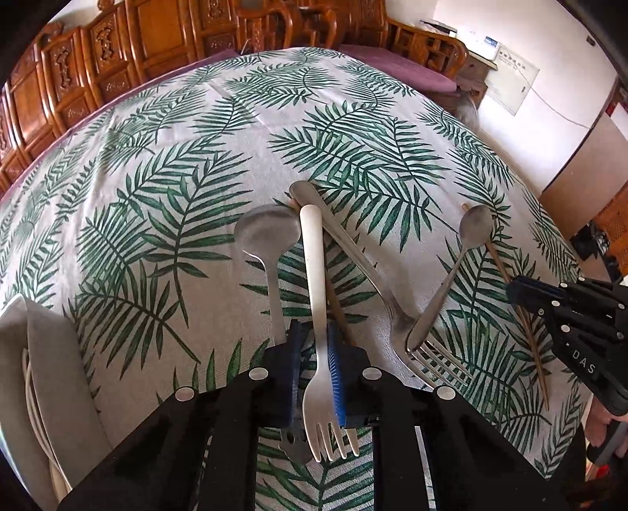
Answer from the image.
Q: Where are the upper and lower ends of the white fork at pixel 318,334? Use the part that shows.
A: 313,205 and 323,461
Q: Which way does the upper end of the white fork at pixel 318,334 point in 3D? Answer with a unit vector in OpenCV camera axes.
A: [-0.03, -0.91, 0.41]
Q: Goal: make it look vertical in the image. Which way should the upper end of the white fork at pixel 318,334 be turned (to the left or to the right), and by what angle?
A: turn it to the right by 2°
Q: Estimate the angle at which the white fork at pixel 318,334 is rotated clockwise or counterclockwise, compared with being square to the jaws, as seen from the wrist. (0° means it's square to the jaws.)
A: counterclockwise by 2°
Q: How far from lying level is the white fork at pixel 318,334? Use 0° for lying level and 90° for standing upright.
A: 4°
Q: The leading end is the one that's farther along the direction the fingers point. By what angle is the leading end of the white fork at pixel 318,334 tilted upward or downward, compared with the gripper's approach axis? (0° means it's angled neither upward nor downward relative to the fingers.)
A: upward by 53°
